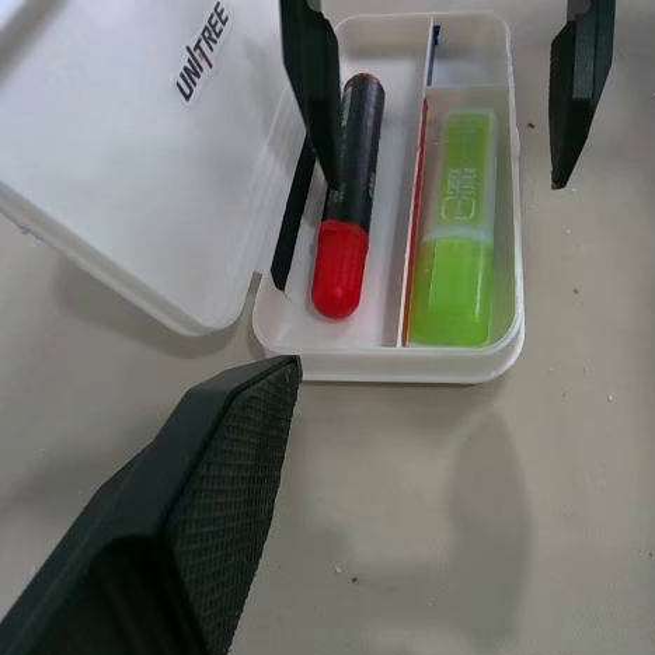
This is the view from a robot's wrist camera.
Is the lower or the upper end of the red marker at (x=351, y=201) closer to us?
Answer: Lower.
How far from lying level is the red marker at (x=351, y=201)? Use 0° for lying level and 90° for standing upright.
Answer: 4°.
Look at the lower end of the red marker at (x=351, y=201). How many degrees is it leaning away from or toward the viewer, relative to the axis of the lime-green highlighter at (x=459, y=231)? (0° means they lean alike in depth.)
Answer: 2° away.
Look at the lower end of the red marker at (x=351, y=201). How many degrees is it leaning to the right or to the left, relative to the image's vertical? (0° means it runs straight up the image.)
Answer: 9° left.
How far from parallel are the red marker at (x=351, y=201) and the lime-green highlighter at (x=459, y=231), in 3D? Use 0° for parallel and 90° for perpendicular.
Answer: 5°.
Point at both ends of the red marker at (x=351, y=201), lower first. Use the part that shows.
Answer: (x=333, y=318) and (x=370, y=74)
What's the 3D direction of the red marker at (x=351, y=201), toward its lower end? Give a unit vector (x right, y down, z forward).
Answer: x=-0.13, y=0.87, z=-0.47
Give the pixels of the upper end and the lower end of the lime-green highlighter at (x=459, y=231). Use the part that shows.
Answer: (x=473, y=107) and (x=446, y=347)
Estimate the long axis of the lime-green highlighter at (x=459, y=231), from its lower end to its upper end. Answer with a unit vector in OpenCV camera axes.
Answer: x=0.21, y=-0.84, z=0.51
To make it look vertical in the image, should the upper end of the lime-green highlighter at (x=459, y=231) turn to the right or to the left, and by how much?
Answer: Turn it 7° left.
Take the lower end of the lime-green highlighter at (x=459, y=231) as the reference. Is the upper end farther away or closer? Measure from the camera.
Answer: Farther away.
